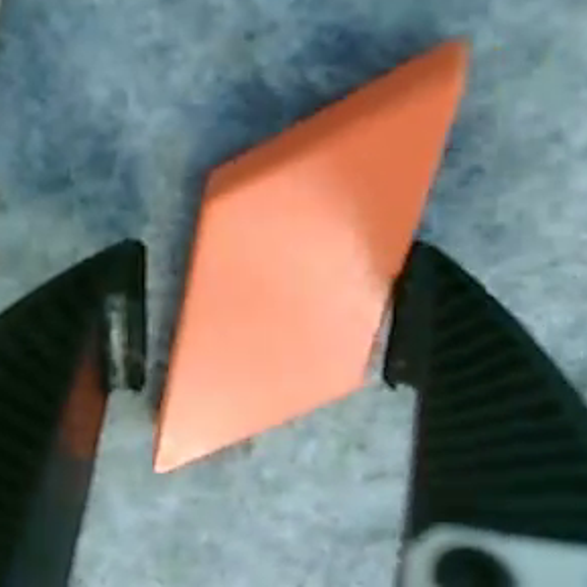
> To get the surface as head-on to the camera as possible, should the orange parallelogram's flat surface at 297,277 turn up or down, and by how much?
Turn it 39° up.
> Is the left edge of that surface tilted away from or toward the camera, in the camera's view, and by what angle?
6° toward.
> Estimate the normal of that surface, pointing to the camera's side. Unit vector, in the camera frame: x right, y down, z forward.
x=0.07, y=0.63, z=-0.77
